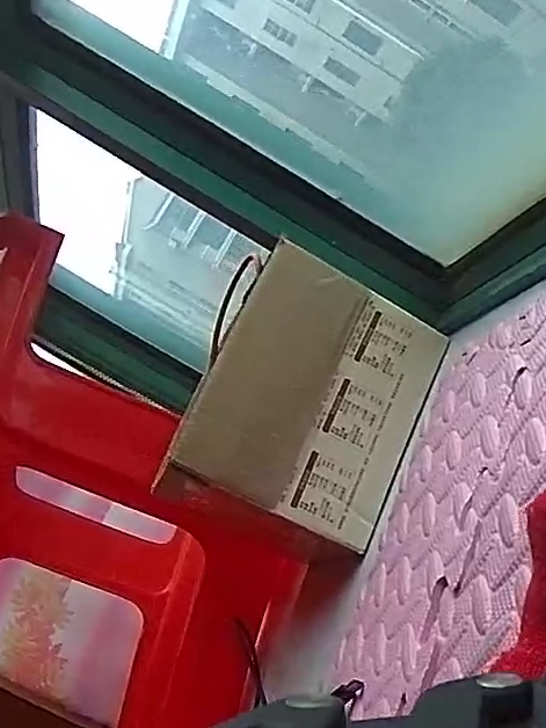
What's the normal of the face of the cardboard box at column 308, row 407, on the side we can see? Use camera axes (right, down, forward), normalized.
[0.23, -0.25, -0.94]

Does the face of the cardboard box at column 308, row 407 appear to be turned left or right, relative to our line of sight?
Right.

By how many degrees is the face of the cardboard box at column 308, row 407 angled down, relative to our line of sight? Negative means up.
-12

